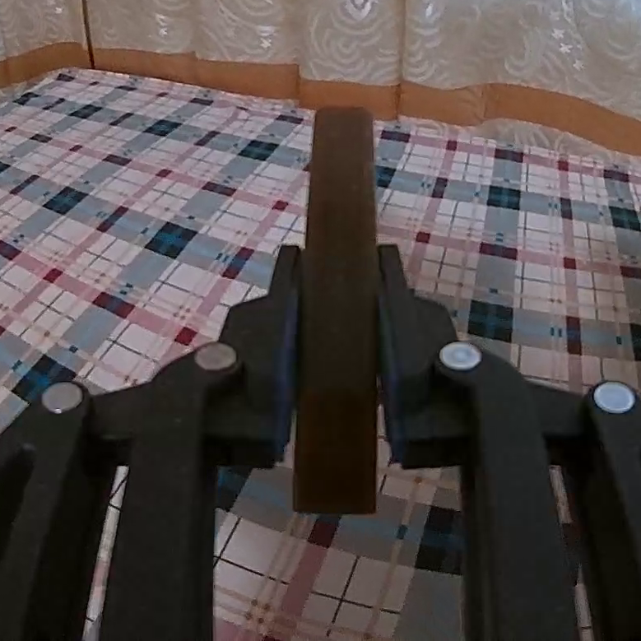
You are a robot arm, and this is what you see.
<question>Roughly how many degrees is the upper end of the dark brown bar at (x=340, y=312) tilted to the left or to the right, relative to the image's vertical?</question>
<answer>2 degrees right.</answer>
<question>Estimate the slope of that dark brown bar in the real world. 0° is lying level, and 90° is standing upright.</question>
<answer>26 degrees.</answer>
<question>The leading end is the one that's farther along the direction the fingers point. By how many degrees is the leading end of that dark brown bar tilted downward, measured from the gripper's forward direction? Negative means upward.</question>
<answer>-38</answer>
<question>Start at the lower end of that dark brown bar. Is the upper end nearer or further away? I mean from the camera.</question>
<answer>Further away.</answer>
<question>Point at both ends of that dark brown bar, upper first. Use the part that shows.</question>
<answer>(x=347, y=108) and (x=332, y=513)</answer>
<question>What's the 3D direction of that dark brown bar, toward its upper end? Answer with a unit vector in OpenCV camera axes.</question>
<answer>[0.05, -0.96, 0.27]</answer>
